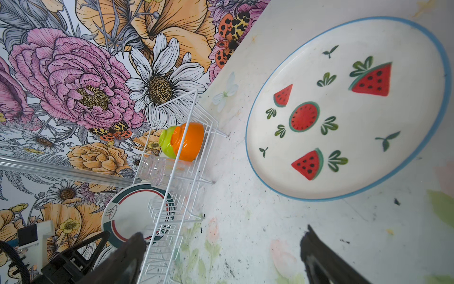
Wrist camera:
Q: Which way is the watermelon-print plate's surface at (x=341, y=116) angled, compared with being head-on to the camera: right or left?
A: left
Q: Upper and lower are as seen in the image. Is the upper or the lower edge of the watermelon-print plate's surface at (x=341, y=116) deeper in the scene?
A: upper
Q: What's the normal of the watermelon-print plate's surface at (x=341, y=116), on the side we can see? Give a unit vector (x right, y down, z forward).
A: (-0.79, -0.32, -0.53)
